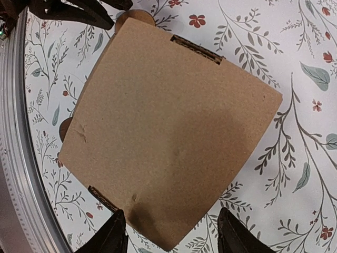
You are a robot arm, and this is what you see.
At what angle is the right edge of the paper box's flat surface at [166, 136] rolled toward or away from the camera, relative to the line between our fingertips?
16 degrees toward

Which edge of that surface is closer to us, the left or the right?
right

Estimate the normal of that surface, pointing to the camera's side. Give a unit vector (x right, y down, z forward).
x=-0.28, y=0.01, z=-0.96

